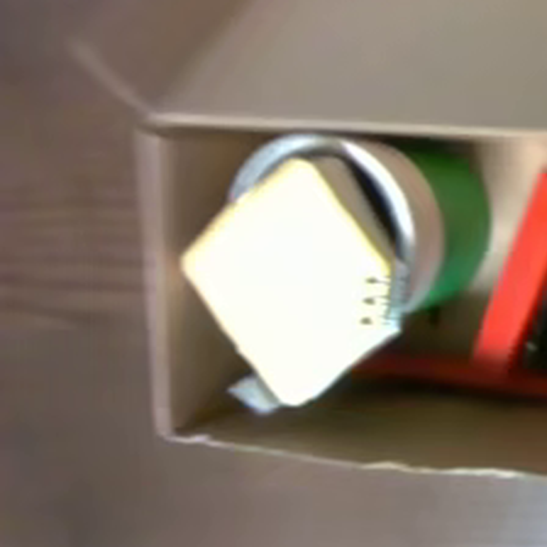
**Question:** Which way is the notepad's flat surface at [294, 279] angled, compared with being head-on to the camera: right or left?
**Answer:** Left.

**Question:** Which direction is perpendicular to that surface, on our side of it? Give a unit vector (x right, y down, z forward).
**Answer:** (-0.60, 0.12, -0.79)

